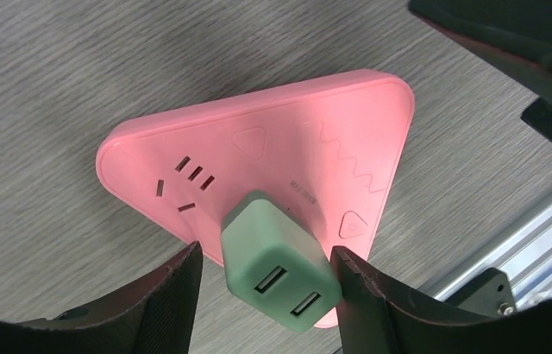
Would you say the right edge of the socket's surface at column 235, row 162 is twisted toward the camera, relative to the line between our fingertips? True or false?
False.
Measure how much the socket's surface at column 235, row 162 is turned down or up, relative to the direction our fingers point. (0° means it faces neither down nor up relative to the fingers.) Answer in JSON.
{"direction": "up", "degrees": 24}
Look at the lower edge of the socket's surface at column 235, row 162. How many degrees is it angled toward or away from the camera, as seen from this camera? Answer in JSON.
{"direction": "away", "degrees": 18}
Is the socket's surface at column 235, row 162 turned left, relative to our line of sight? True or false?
False.
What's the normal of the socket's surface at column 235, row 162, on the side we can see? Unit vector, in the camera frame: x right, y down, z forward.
(0.24, 0.34, -0.91)
